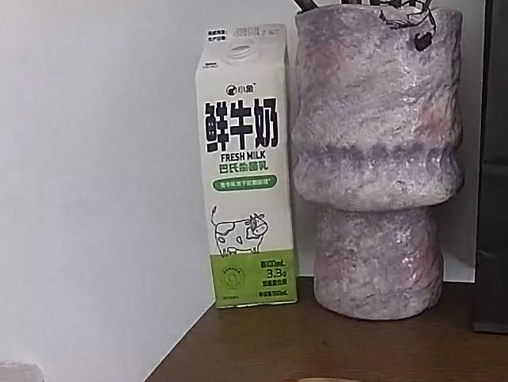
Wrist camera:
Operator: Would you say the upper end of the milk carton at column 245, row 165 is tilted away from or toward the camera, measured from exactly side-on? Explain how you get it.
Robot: Ends: upper column 243, row 26; lower column 254, row 305
Axis, lower to upper (right, down, forward): x=-0.06, y=-0.98, z=-0.20
Result: Toward the camera.
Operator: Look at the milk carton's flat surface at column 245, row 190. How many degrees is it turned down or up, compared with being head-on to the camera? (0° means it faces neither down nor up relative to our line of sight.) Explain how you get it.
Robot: Normal (right, down, forward): x=-0.11, y=0.21, z=-0.97
Result: 12° down.
